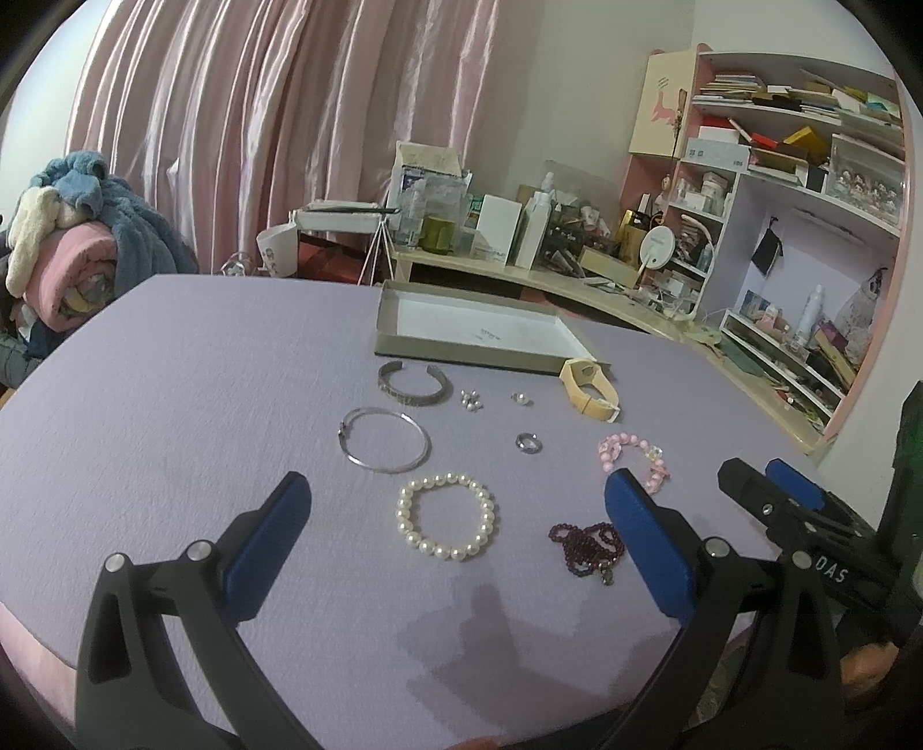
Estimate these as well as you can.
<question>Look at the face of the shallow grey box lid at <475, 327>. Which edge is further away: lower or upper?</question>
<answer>upper</answer>
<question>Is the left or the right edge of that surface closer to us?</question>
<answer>left</answer>
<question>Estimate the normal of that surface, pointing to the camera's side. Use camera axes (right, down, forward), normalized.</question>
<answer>[0.22, -0.83, -0.52]</answer>
